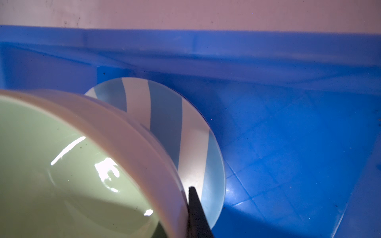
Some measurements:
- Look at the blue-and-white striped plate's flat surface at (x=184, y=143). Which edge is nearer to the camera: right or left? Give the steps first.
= Normal (right, down, forward): (-0.24, 0.25, -0.94)
Result: Right.
